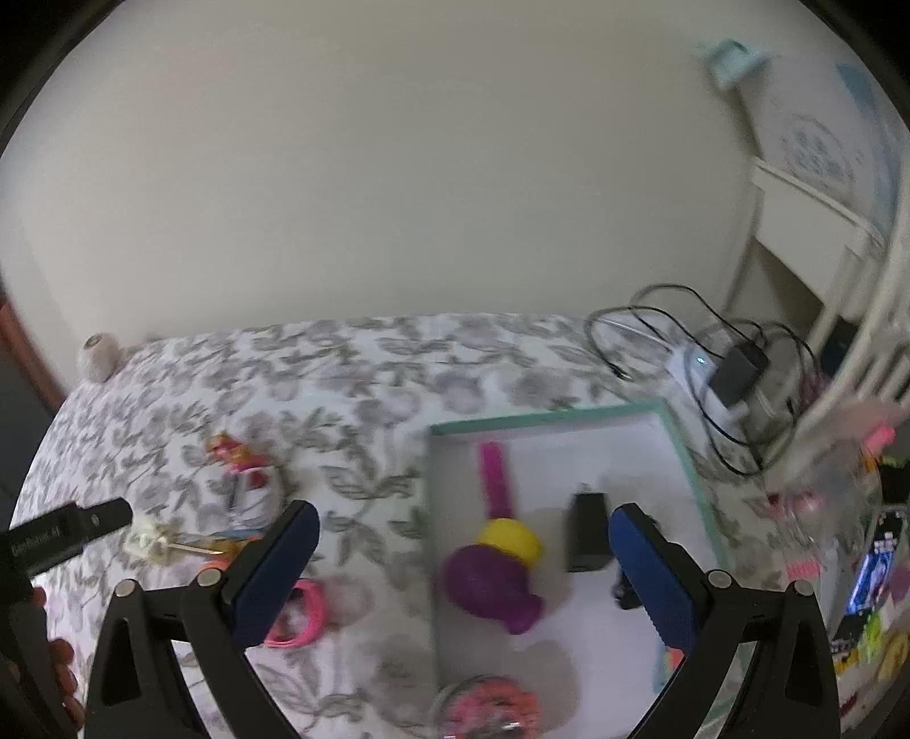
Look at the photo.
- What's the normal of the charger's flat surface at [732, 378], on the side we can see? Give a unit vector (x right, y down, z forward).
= (-0.94, 0.27, -0.19)
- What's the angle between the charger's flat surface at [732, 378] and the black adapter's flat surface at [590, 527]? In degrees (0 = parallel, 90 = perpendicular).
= 89°.
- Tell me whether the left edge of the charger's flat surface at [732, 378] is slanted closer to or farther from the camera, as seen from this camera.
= Farther from the camera.
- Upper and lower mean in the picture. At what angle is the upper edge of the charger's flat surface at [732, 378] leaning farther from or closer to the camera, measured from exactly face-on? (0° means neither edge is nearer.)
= 17° closer to the camera.
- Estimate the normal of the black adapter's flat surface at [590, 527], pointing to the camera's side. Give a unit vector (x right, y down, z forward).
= (-0.08, -0.78, -0.63)
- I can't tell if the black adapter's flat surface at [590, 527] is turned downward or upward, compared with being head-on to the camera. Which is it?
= Upward.
